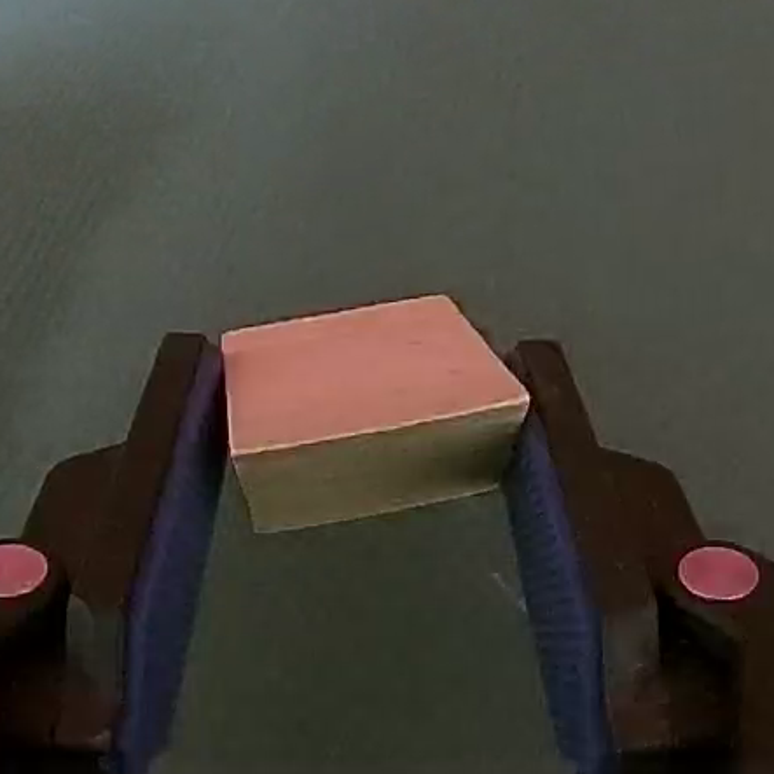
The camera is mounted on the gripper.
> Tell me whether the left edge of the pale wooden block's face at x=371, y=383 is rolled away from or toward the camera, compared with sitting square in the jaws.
Away.
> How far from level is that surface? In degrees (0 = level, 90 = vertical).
23 degrees.
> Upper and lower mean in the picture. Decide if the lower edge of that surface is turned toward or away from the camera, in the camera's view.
Toward.
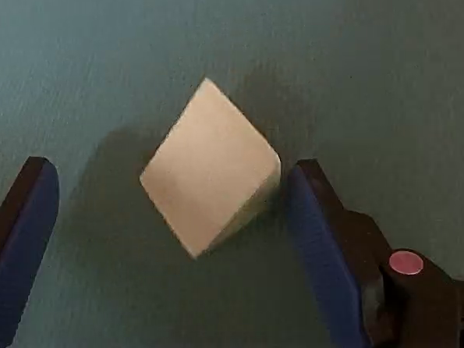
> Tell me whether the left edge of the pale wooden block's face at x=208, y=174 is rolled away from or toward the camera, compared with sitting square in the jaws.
Away.
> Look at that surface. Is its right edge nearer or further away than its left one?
Nearer.
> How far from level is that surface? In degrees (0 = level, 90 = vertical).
43 degrees.
